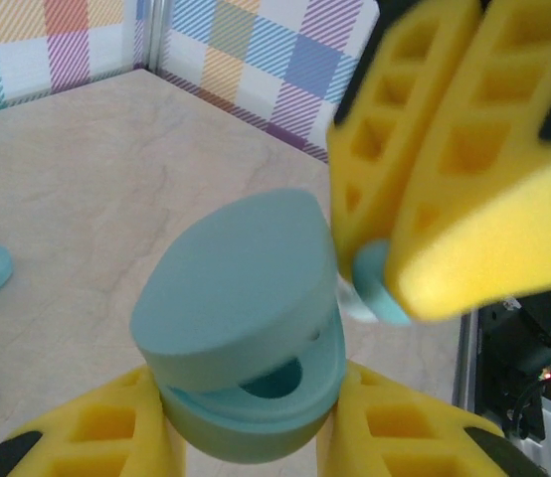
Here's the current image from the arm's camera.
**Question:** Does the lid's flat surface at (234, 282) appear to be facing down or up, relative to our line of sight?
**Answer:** up

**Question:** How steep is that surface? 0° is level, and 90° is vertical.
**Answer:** 35°

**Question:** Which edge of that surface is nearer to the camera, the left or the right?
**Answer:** right

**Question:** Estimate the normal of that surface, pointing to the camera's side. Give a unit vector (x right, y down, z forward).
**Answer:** [-0.30, -0.75, -0.59]

